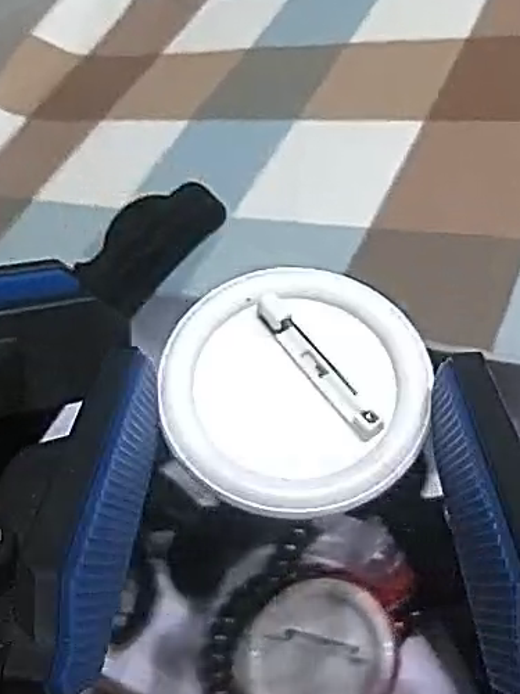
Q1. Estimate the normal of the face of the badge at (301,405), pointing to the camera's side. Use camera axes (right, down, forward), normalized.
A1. (-0.05, -0.44, -0.89)

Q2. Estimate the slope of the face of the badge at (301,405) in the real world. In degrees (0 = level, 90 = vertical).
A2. 23°.

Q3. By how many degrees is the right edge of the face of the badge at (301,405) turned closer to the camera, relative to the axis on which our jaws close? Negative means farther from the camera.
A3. 1

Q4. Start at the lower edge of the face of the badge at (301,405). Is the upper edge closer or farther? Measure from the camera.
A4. Farther.

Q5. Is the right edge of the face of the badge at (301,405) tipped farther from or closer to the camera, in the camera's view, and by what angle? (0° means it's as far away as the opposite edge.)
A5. 0°.

